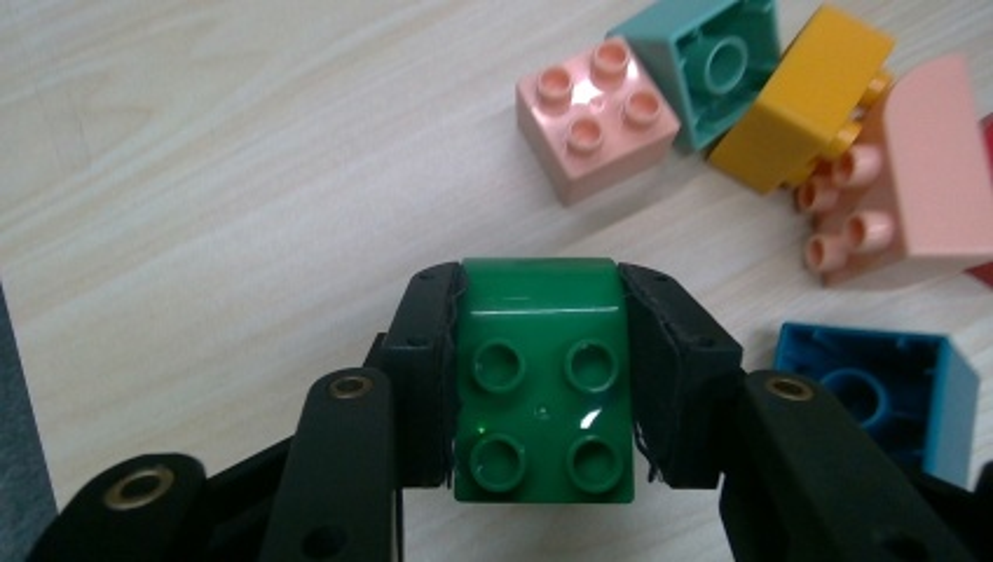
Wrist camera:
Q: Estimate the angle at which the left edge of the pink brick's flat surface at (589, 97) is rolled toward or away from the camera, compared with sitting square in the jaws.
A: away by 4°
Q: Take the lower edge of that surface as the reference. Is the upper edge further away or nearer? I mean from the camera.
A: further away
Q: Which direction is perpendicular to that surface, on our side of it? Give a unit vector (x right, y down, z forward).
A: [-0.07, -0.18, -0.98]
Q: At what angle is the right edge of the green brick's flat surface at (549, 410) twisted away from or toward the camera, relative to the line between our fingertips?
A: toward by 1°
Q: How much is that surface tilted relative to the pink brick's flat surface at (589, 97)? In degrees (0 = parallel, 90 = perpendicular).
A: 5°
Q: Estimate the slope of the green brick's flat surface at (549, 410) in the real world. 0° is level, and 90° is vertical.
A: 8°
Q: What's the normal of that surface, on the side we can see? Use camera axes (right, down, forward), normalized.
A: [-0.02, -0.11, -0.99]
